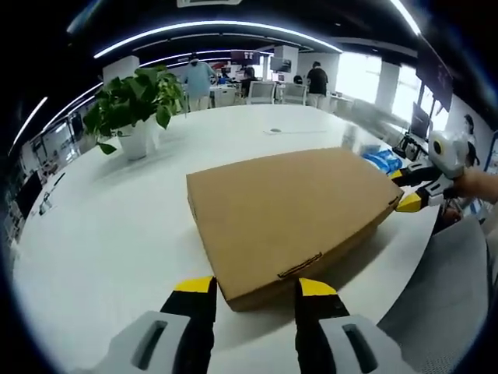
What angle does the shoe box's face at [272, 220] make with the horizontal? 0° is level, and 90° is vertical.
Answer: 2°
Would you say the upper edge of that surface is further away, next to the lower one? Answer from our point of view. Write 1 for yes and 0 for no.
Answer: 1
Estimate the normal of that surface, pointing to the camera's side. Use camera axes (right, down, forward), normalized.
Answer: x=-0.02, y=-0.79, z=-0.61
